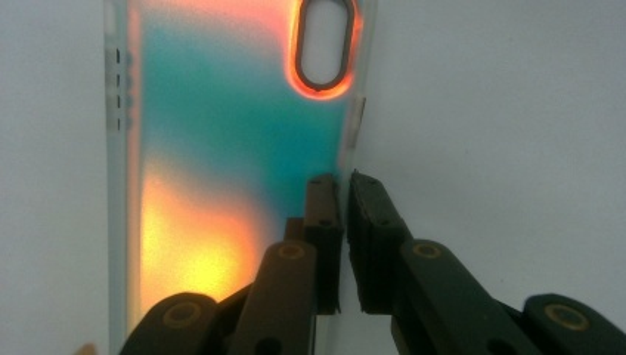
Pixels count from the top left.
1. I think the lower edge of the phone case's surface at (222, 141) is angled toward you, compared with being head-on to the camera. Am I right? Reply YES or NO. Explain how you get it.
Normal (right, down, forward): [0.05, 0.25, -0.97]
Result: NO
